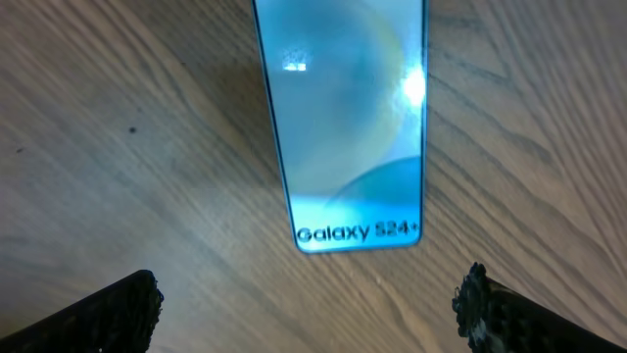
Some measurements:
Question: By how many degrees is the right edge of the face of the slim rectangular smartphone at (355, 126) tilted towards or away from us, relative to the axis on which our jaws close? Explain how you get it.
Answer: Normal (right, down, forward): [-0.04, 0.41, -0.91]
Line between the fingertips: [1.00, 0.01, 0.00]
Result: 2 degrees towards us

